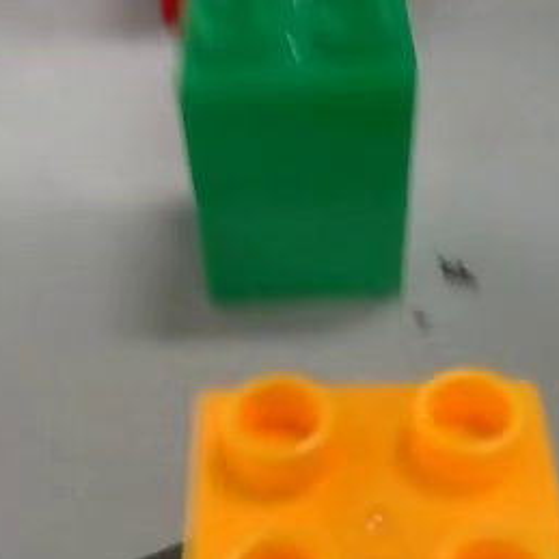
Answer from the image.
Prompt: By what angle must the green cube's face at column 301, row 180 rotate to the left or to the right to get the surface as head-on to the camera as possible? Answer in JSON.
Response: {"turn": "left", "degrees": 2}

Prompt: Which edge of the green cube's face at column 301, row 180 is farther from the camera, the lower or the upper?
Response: Lower

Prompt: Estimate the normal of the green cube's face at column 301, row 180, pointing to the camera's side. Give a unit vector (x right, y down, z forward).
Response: x=0.01, y=0.64, z=-0.76

